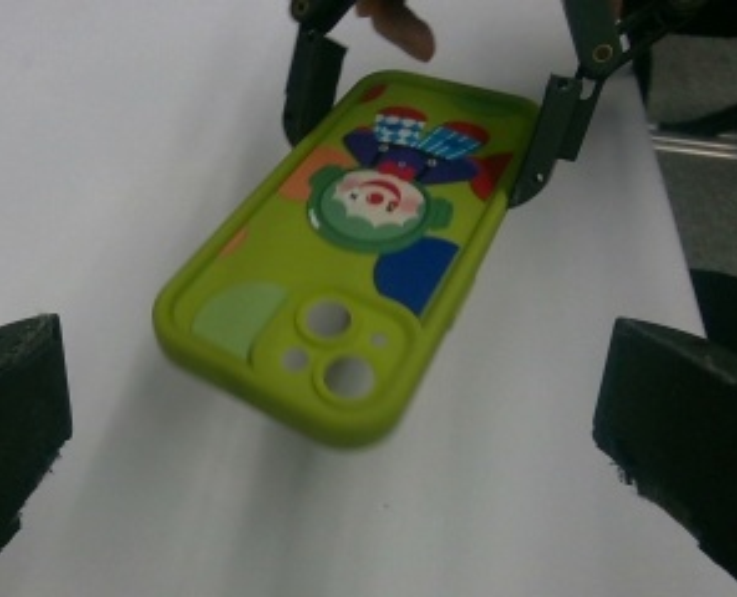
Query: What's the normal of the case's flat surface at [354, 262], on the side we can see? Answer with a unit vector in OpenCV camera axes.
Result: x=0.04, y=-0.62, z=-0.79
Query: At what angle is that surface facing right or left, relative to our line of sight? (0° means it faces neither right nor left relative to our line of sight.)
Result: 1 degree right
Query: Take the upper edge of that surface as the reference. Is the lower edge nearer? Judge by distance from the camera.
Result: yes
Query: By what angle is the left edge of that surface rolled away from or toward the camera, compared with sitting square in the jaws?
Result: 5 degrees away
